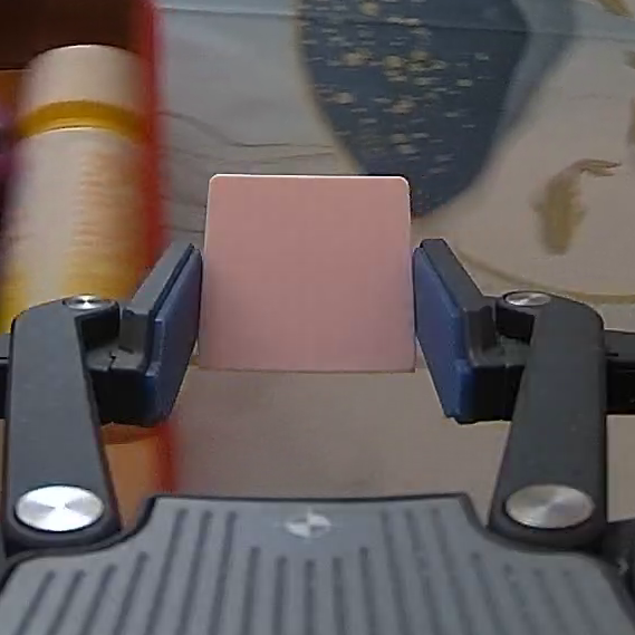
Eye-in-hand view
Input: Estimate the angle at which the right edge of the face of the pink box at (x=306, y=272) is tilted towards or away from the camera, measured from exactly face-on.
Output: Away by 3 degrees.
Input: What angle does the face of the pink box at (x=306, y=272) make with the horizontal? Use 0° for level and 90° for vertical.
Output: 5 degrees.
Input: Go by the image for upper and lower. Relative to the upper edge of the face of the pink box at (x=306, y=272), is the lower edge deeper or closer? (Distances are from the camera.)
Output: Closer.
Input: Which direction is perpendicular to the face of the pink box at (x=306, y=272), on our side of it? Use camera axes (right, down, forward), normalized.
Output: (0.06, -0.31, -0.95)
